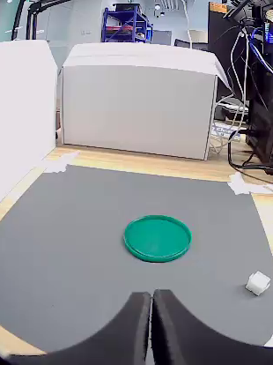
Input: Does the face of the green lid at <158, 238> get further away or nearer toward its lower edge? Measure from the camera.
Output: Nearer.
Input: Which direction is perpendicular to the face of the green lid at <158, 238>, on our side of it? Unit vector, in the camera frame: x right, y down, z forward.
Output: x=0.05, y=-0.86, z=-0.51
